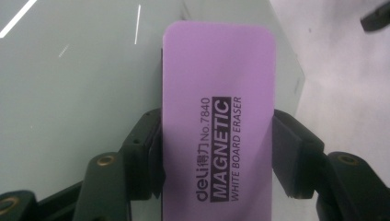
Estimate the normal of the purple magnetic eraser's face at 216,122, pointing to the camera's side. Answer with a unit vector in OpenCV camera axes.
x=0.08, y=-0.03, z=-1.00
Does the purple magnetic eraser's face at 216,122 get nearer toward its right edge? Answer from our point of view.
No
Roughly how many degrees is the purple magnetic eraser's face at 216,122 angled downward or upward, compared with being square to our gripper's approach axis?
19° up
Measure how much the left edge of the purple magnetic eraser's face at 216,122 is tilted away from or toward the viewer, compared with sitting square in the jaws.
4° toward
